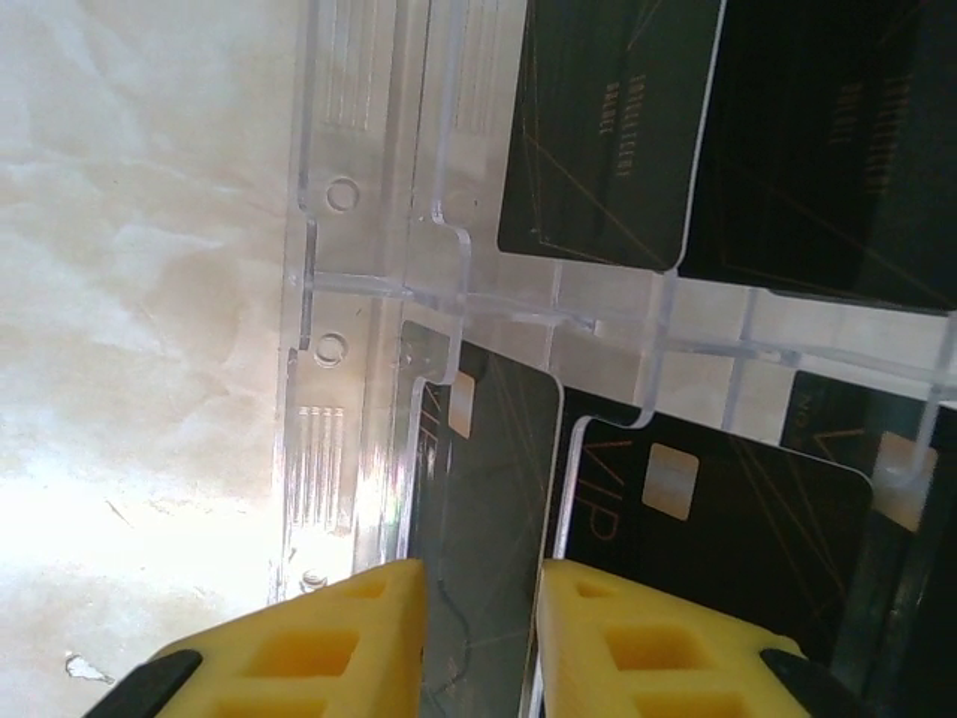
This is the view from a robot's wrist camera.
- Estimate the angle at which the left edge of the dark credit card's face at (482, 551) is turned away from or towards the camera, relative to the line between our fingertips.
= 44° away from the camera
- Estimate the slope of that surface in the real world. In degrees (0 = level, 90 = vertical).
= 60°
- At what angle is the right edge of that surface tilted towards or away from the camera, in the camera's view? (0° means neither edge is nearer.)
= 45° towards the camera
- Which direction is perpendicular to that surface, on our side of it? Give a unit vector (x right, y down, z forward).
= x=-0.69, y=-0.01, z=-0.72
